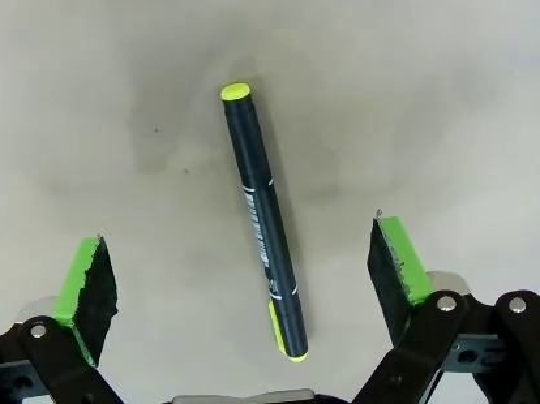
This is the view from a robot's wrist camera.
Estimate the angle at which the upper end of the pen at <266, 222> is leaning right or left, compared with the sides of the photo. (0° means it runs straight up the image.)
13 degrees left
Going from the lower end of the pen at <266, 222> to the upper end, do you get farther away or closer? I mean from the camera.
closer
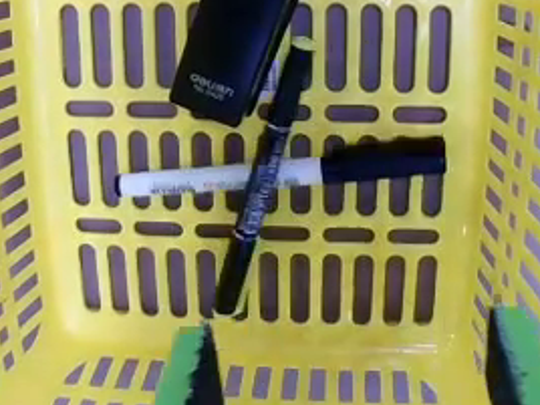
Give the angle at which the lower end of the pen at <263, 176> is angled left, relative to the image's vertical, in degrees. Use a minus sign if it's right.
17
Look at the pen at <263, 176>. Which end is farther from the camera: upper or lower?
lower
